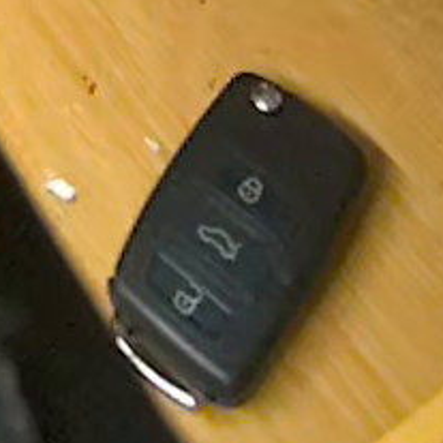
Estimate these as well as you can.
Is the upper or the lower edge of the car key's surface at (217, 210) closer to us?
Lower.
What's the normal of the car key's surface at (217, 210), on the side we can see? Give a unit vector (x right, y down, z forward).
[0.08, -0.40, -0.92]
